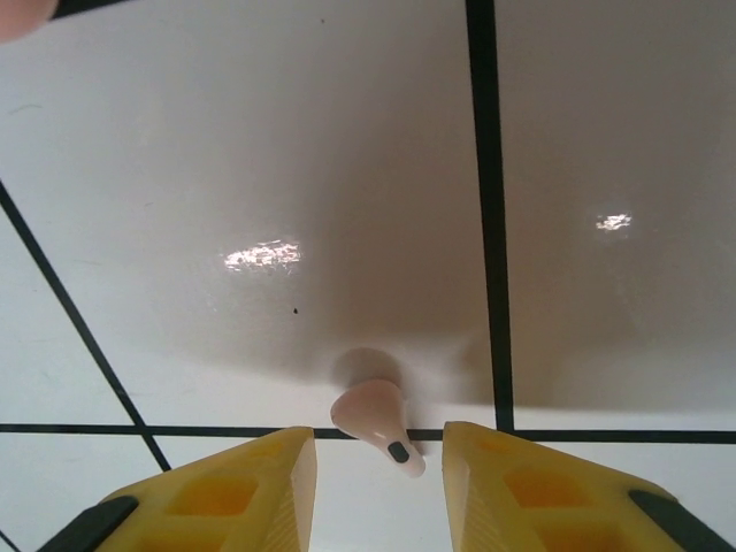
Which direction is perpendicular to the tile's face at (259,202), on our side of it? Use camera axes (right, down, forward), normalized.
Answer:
(-0.18, 0.50, -0.85)
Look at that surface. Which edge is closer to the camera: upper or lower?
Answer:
the upper edge
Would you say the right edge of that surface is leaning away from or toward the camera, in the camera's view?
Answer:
toward the camera
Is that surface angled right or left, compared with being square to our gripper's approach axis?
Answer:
left
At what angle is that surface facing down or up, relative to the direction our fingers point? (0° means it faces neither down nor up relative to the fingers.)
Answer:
5° down
